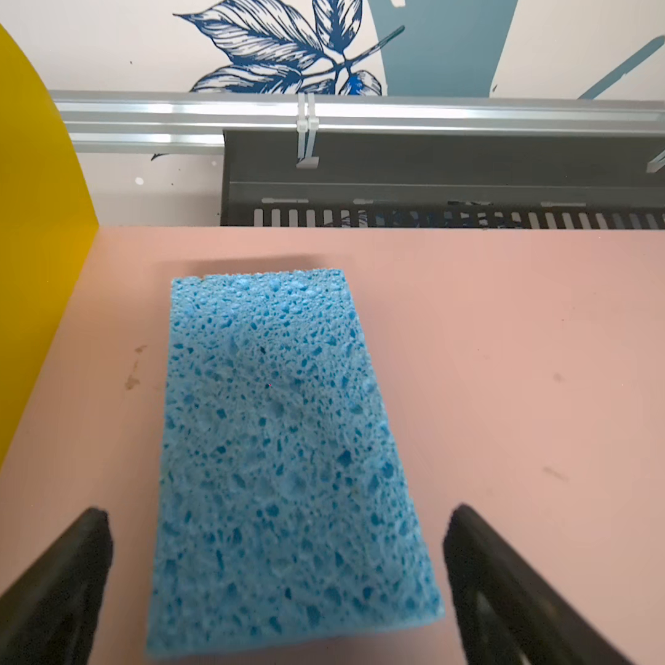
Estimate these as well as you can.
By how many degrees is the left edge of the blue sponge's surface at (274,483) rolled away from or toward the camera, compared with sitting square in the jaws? toward the camera by 2°
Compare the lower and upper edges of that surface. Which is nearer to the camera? the lower edge
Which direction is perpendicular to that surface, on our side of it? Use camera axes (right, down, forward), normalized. x=0.14, y=-0.62, z=-0.77
